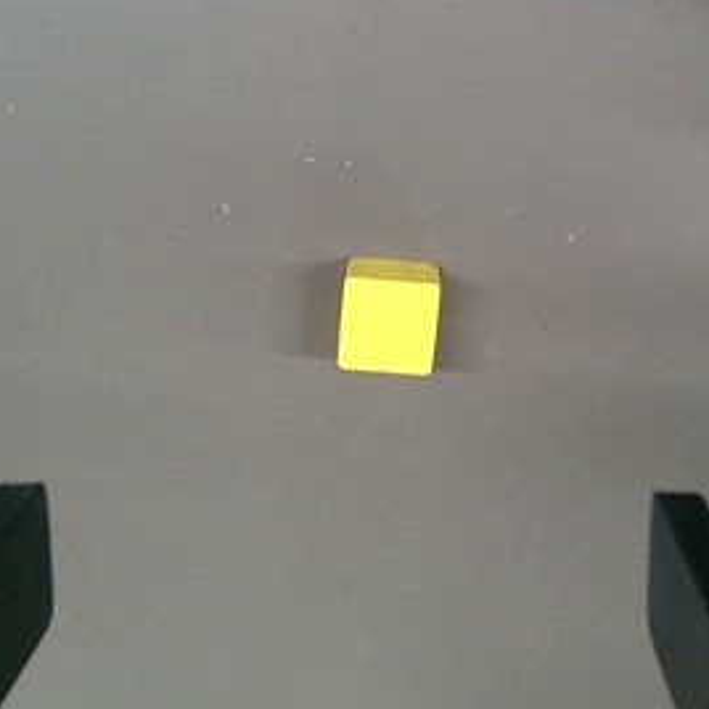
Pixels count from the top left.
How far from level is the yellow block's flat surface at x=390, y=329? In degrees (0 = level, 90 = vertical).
2 degrees
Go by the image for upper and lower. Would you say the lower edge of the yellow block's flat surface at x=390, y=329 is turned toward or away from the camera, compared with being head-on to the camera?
away
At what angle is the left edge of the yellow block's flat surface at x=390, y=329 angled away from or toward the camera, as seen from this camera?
1 degree away
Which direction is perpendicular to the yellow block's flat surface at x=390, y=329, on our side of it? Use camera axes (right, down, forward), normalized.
[-0.05, 0.28, -0.96]
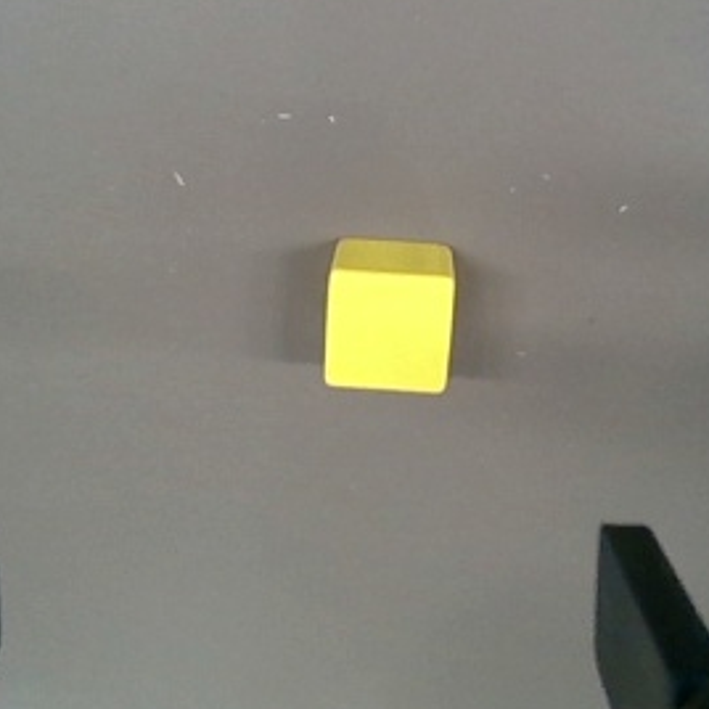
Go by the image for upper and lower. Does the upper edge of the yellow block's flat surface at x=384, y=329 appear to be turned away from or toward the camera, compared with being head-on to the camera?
toward
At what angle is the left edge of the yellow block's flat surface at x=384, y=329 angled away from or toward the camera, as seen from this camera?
3 degrees away
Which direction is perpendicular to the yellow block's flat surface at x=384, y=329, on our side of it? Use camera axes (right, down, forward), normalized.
[-0.08, 0.33, -0.94]
